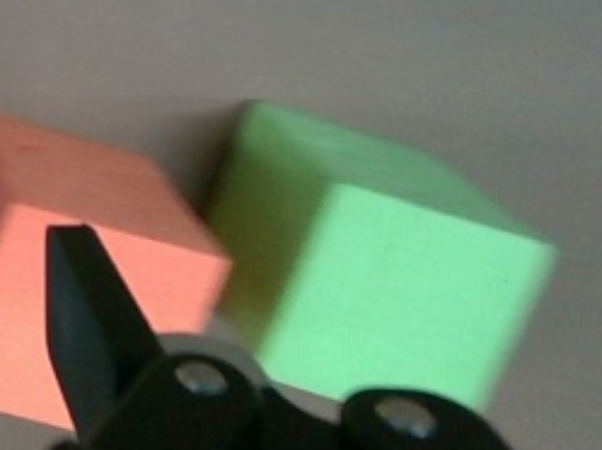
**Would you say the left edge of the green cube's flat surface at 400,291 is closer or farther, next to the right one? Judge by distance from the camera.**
closer

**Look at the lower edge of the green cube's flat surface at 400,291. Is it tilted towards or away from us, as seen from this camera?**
away from us

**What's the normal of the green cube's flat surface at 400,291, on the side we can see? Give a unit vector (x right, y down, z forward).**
x=0.38, y=0.44, z=-0.82

